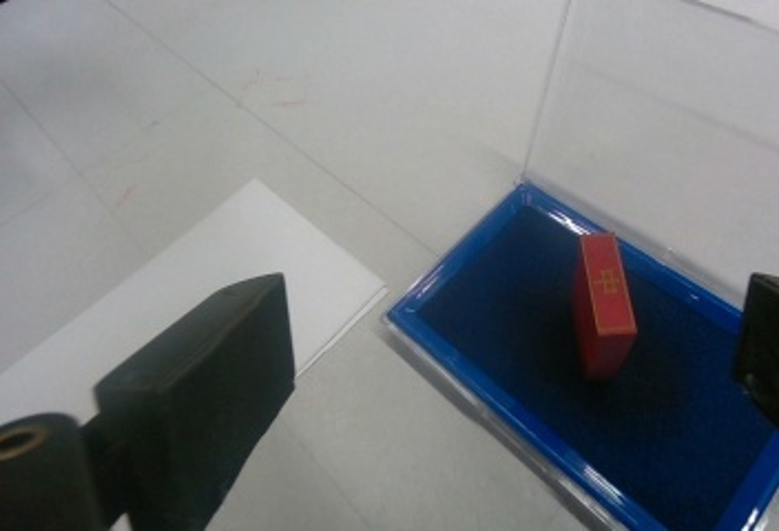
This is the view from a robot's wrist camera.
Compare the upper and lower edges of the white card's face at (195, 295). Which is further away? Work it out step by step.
Normal (right, down, forward): [-0.27, -0.50, -0.82]
Result: The upper edge

